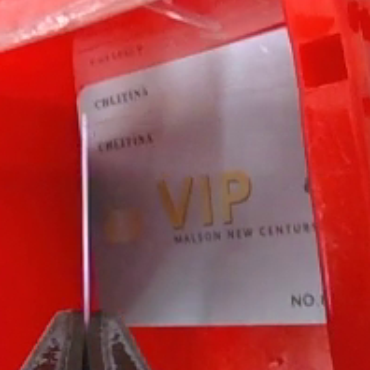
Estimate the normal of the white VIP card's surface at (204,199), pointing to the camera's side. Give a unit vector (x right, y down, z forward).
(-0.57, -0.02, -0.82)
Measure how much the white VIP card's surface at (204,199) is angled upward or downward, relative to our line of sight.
1° up
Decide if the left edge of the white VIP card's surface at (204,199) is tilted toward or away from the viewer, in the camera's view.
away
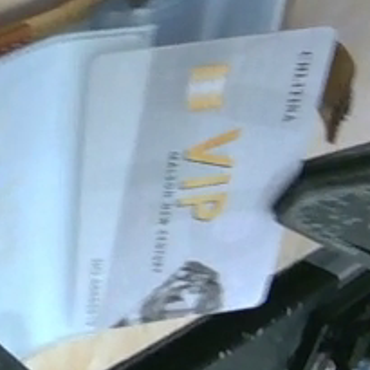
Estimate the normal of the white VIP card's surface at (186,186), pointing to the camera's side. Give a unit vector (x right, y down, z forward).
(0.32, 0.54, -0.78)
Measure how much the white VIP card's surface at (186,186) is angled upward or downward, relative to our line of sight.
35° down
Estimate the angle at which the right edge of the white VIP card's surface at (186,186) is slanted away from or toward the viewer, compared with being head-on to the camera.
23° away
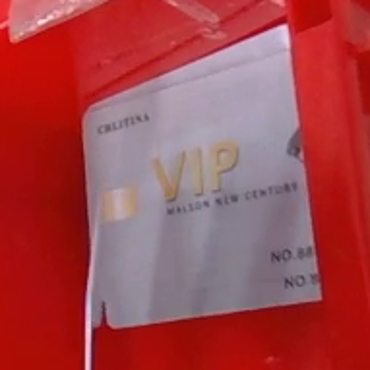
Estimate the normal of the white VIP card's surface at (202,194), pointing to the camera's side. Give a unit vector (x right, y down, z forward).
(-0.57, -0.08, -0.82)
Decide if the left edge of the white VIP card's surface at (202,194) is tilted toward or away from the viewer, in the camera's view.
away
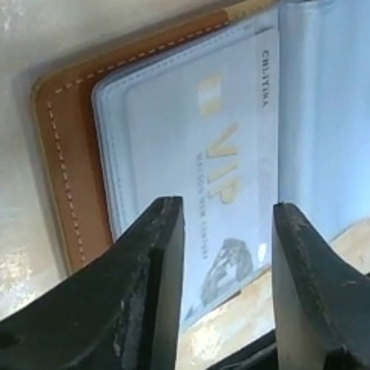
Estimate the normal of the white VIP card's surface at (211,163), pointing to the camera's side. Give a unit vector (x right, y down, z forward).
(0.61, 0.42, -0.67)
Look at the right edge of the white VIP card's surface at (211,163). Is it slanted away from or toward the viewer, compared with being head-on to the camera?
away
